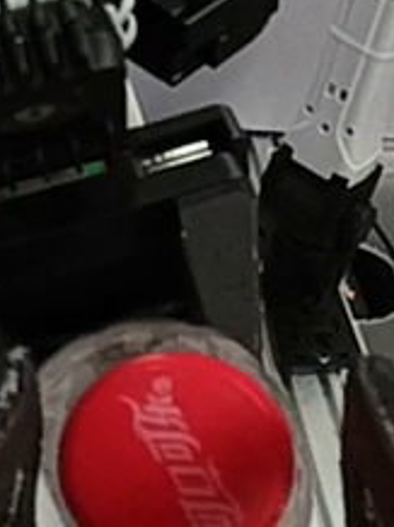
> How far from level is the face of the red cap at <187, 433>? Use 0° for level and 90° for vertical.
22 deg
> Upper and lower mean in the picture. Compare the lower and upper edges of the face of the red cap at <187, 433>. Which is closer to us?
Lower
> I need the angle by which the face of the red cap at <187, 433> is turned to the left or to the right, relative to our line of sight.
0 deg
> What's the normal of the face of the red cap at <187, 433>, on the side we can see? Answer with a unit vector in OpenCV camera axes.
(0.01, -0.43, -0.90)
